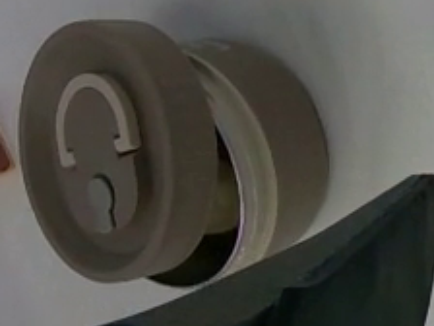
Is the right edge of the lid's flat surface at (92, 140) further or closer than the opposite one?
Closer.
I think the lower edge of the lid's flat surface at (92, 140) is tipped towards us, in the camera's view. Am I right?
No.
